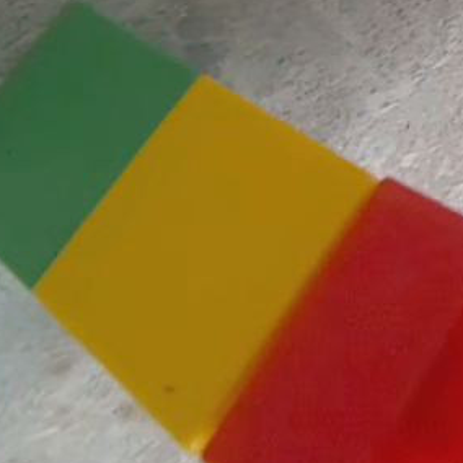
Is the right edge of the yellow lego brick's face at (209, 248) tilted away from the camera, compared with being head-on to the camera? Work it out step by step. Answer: Normal (right, down, forward): (-0.62, -0.40, -0.68)
Result: no
